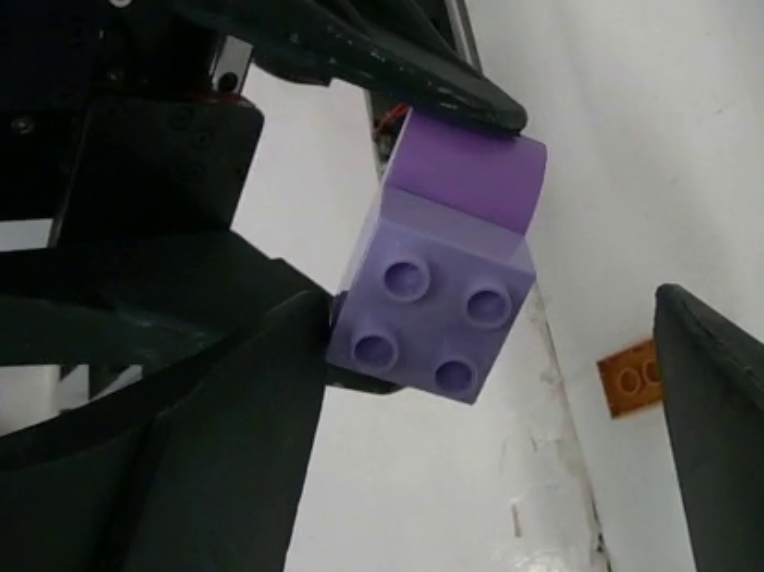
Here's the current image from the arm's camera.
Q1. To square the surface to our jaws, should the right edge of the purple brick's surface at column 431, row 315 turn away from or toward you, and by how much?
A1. turn it toward me by 2°

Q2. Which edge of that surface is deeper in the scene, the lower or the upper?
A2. lower

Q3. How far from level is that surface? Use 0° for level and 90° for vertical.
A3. 53°

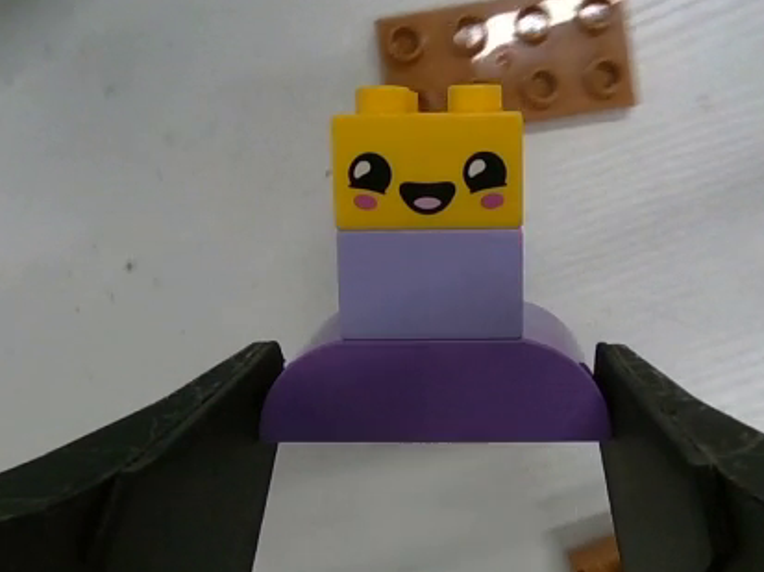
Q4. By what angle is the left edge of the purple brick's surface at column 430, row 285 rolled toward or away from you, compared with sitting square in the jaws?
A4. away by 1°

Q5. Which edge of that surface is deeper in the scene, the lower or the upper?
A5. lower

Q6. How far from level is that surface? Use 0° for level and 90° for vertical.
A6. 8°

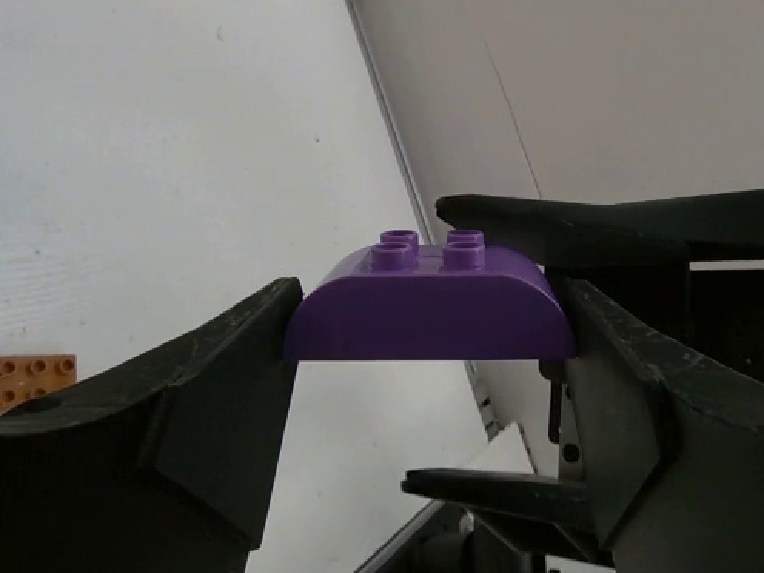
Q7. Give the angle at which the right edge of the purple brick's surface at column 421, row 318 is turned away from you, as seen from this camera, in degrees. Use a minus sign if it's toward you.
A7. -4

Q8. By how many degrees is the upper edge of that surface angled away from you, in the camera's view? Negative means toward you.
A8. -16

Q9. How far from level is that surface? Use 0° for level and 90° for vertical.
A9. 68°

